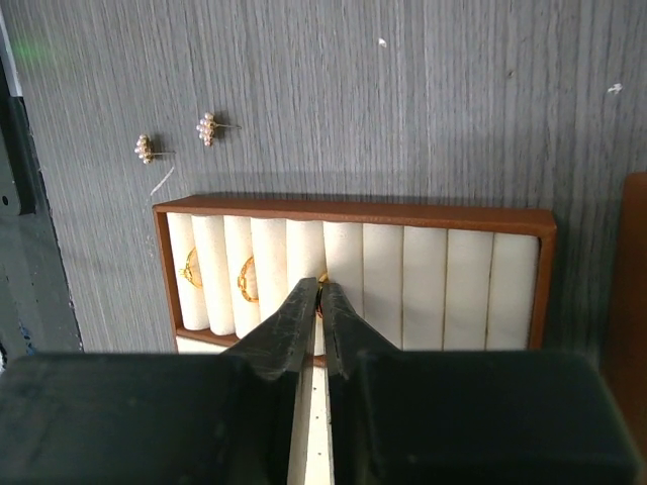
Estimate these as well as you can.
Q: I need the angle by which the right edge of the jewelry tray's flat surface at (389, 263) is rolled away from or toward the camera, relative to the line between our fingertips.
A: Toward by 23 degrees
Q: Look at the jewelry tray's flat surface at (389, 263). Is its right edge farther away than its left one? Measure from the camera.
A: No
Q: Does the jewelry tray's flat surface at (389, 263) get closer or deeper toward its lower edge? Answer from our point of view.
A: Deeper
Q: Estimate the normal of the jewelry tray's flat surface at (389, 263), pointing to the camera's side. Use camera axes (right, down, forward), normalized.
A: [-0.40, 0.29, -0.87]
